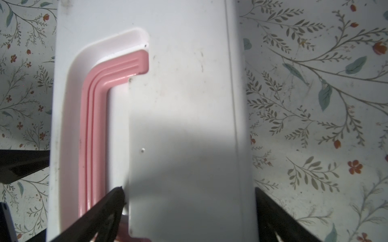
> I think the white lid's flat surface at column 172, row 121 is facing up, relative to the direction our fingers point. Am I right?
Yep.
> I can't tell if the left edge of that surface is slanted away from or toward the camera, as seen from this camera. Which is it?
Away.
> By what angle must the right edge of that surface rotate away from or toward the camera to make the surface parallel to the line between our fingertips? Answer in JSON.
{"turn": "away", "degrees": 12}
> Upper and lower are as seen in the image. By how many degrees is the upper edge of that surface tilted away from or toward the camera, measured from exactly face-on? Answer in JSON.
{"direction": "away", "degrees": 4}
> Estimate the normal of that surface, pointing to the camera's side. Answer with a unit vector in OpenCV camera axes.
x=-0.15, y=-0.07, z=-0.99
